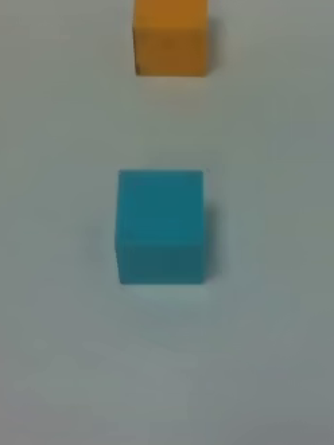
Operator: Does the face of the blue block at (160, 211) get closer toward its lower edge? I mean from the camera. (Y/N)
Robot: Y
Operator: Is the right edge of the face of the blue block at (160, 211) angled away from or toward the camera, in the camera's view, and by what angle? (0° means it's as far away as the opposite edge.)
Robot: 1 degree away from the camera
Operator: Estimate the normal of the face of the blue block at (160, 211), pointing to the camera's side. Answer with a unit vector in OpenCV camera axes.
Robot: x=0.02, y=-0.49, z=-0.87
